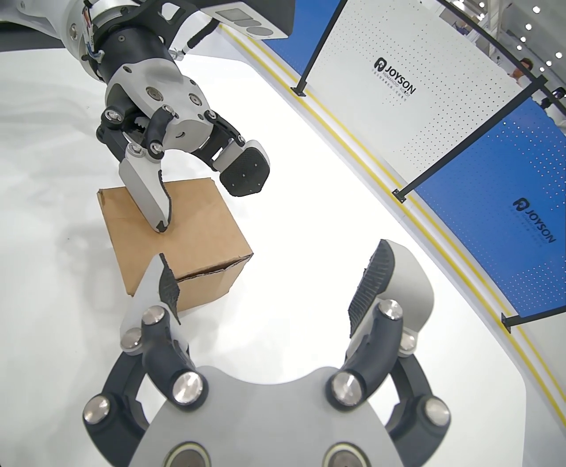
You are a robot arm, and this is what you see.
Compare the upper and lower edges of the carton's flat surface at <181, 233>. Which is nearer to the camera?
lower
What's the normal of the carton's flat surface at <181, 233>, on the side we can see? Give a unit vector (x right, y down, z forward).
x=0.42, y=-0.48, z=-0.77
